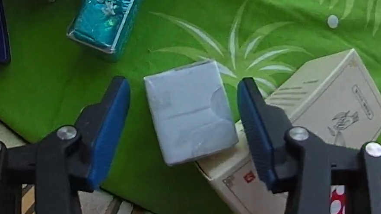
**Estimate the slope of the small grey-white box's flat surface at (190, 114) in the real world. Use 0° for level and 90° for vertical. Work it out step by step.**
Normal (right, down, forward): x=0.08, y=0.01, z=-1.00
Up: x=0.12, y=0.00, z=-0.99
Result: 3°.

